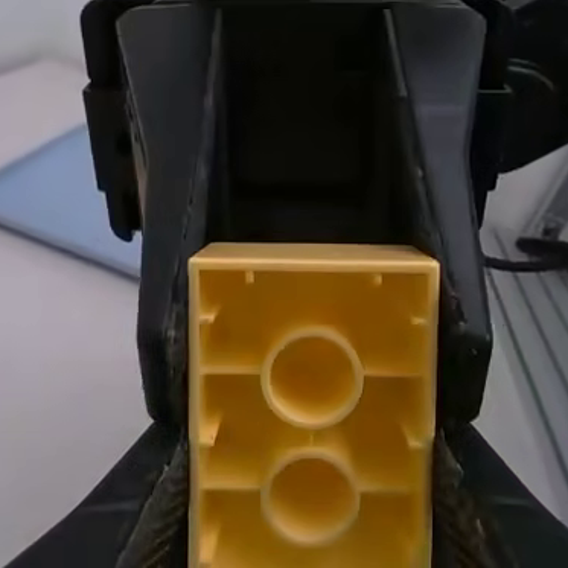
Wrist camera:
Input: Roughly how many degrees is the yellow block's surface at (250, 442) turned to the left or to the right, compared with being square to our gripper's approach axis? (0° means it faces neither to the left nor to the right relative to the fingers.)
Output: 0 degrees.
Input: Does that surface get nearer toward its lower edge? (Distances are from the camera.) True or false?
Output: False.
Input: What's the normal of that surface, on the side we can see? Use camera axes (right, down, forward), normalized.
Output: [-0.03, 0.15, -0.99]
